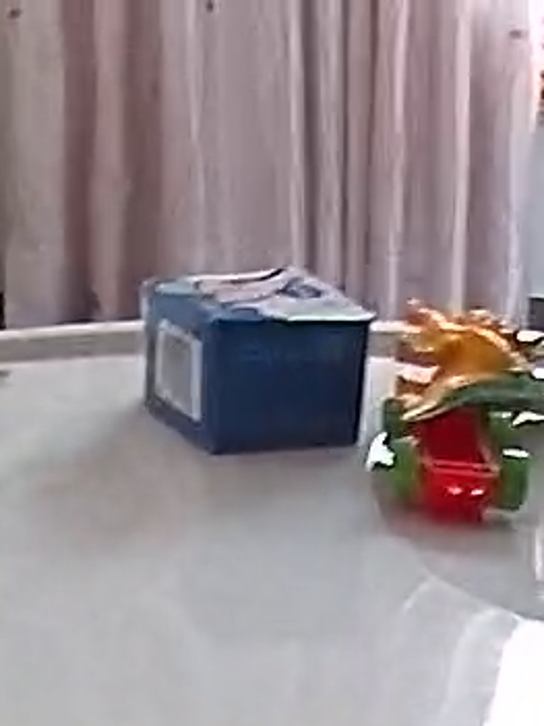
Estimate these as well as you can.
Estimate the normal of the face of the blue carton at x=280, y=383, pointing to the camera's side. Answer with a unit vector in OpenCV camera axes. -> x=0.31, y=0.23, z=-0.92
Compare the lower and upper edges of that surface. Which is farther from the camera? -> The lower edge.
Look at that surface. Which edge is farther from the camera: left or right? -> The right edge.
